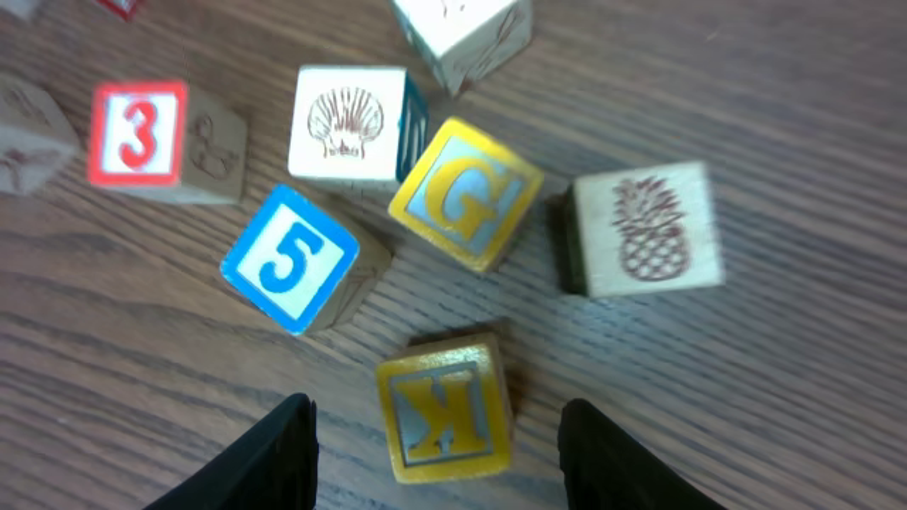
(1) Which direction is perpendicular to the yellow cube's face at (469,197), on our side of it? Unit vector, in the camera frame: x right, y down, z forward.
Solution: [-0.14, -0.05, -0.99]
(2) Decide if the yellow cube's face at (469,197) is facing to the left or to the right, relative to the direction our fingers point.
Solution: left
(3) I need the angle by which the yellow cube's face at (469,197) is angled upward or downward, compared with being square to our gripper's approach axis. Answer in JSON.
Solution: {"direction": "up", "degrees": 28}
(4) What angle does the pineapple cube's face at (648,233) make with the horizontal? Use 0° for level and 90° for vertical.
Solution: 2°
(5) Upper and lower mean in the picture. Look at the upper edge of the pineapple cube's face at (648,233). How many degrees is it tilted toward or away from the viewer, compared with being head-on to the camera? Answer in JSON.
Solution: {"direction": "away", "degrees": 5}
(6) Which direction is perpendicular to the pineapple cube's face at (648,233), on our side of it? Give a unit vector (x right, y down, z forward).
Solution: [-0.17, -0.05, -0.98]
